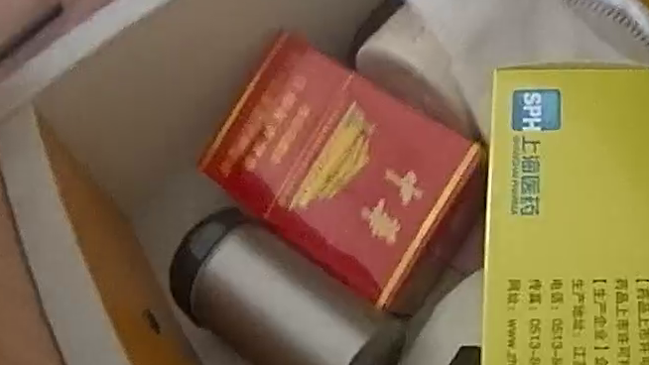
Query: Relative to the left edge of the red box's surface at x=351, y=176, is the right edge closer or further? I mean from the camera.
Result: closer
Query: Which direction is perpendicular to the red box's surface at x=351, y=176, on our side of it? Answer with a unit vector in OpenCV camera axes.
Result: [-0.48, -0.23, -0.85]
